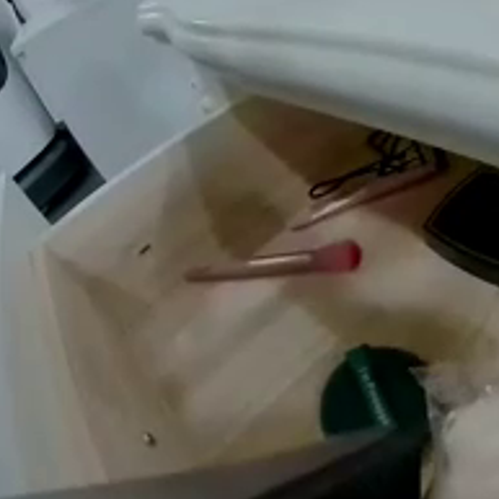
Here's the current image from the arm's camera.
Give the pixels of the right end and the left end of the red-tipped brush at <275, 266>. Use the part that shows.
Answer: <361, 254> and <185, 278>
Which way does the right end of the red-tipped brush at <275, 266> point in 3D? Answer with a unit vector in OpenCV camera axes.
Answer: (0.85, -0.13, -0.51)
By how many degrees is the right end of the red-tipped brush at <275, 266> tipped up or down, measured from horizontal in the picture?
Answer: Up by 8°.
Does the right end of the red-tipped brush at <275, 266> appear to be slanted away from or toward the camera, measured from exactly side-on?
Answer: Toward.
